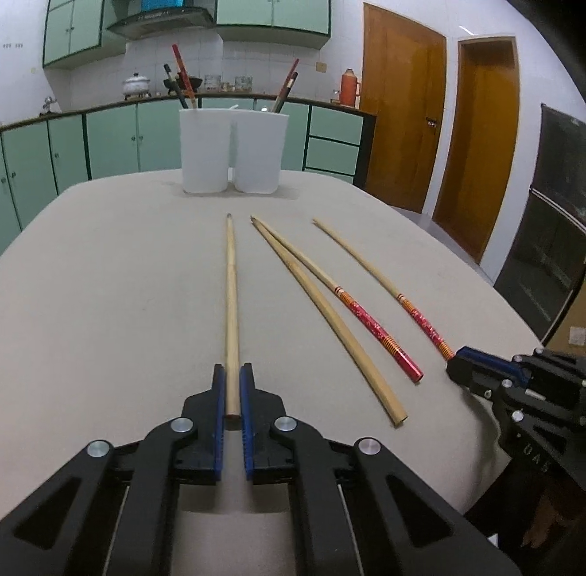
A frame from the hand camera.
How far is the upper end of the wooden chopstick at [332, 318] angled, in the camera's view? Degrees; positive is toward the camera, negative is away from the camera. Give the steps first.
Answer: Ends: upper [253, 219]; lower [402, 423]
Axis, lower to upper (right, down, forward): (-0.42, -0.58, 0.70)
Result: -44
